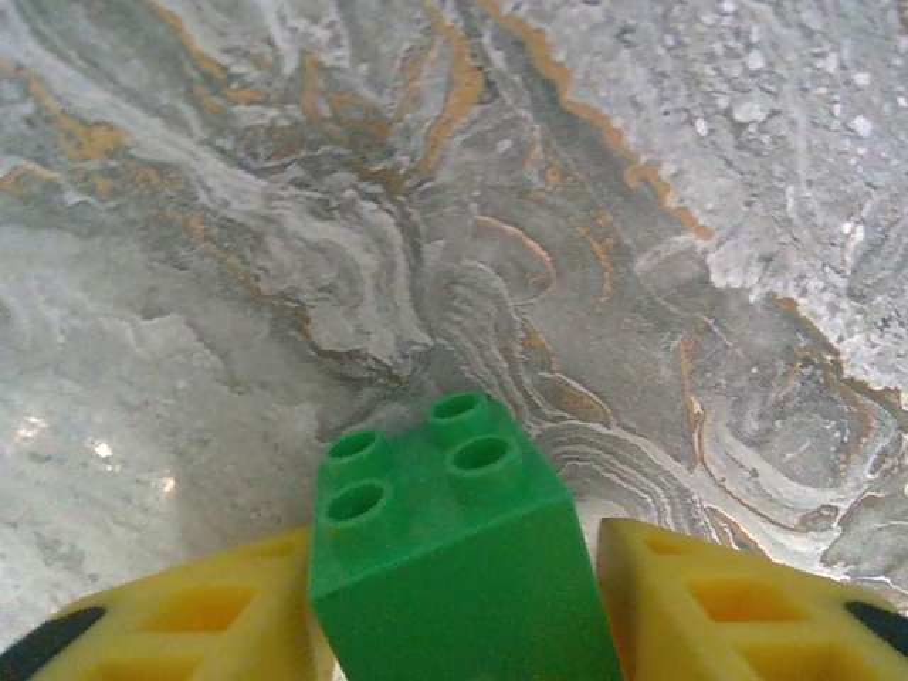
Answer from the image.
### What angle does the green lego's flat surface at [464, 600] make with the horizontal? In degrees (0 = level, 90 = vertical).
4°

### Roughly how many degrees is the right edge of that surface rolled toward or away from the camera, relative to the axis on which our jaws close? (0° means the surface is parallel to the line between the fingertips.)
Away by 10°

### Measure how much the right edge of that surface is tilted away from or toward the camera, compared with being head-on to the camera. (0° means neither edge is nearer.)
Away by 12°

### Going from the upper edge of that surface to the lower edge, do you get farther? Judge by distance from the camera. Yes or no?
Yes

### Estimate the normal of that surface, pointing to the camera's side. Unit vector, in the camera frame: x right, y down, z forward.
x=0.14, y=0.22, z=-0.96

